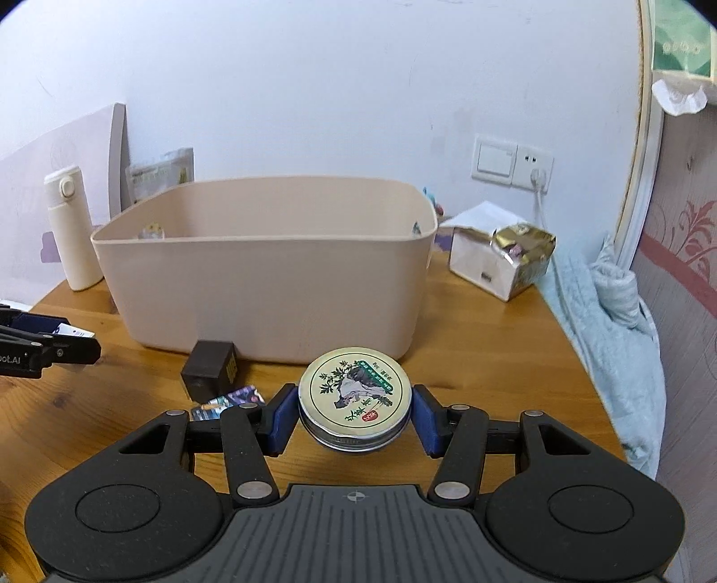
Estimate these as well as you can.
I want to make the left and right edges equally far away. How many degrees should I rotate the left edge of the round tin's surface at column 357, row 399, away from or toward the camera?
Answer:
Turn it 1° away from the camera.
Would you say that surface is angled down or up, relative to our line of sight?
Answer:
Up.
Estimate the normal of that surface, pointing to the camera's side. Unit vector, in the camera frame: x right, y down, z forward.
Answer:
(0.02, -0.77, -0.64)
